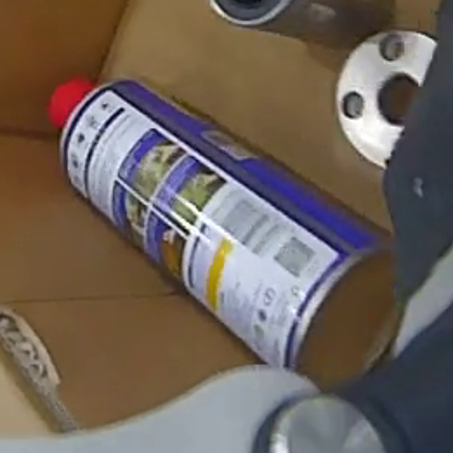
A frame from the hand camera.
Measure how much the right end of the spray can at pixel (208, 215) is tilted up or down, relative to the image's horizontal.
Down by 38°

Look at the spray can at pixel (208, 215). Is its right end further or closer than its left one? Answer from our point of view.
Closer

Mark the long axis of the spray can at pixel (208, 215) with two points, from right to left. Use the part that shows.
(384, 351) and (54, 94)

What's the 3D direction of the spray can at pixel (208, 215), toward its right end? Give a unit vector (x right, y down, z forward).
x=0.67, y=0.49, z=-0.56

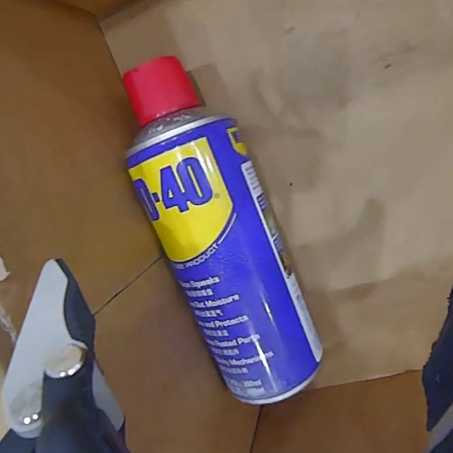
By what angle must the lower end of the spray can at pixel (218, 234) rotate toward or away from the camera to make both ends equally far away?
Turn it toward the camera by 8°

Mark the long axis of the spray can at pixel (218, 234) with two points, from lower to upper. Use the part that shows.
(287, 397) and (146, 62)

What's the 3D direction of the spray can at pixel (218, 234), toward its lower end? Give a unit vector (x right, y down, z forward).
x=0.38, y=0.92, z=0.10

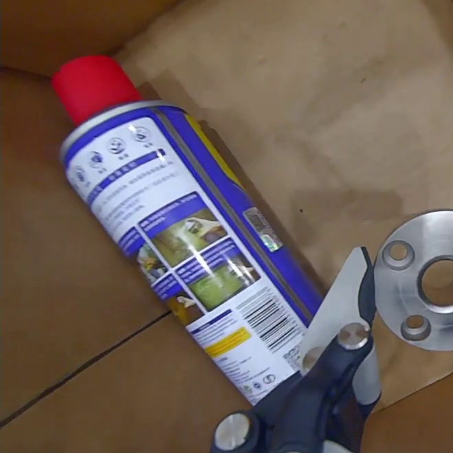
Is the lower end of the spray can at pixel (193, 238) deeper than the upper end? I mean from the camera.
No

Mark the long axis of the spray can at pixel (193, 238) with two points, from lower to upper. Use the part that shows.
(293, 374) and (78, 58)

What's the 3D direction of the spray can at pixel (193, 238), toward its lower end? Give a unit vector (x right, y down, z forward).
x=0.51, y=0.85, z=-0.15

